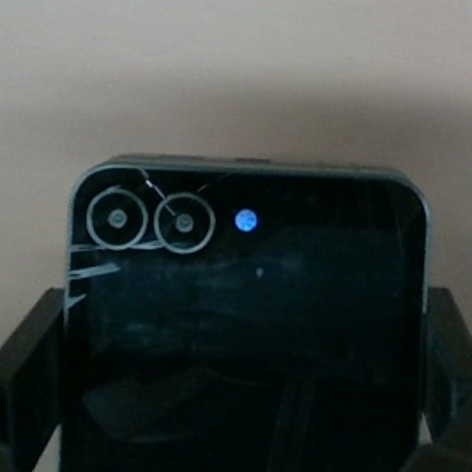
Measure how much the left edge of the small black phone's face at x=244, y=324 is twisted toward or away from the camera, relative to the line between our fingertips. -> Toward the camera by 2°
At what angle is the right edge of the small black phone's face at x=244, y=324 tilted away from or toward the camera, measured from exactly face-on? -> Toward the camera by 2°
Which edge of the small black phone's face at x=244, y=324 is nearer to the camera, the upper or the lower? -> The upper edge
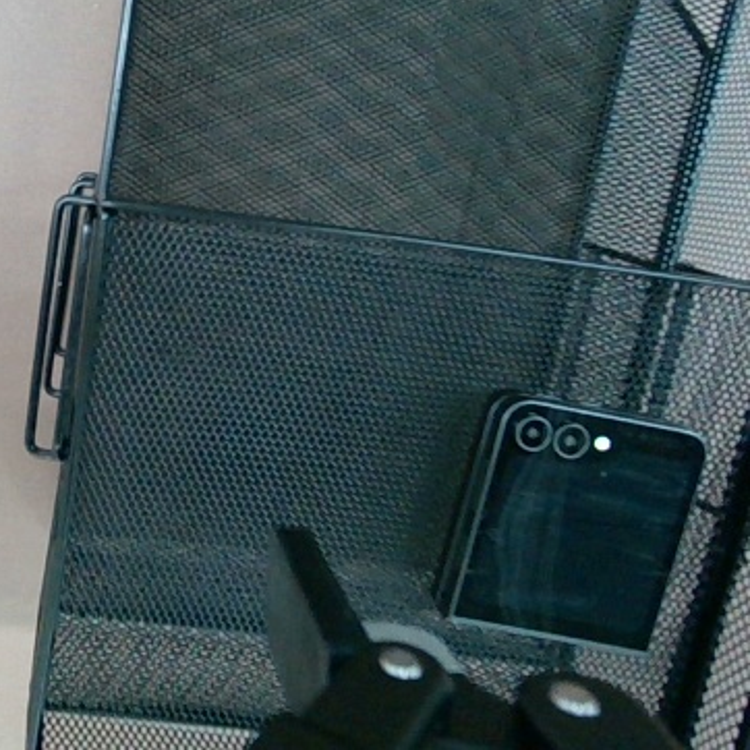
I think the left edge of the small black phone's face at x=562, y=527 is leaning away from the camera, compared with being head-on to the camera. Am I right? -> No
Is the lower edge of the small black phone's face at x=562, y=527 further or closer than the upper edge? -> Further
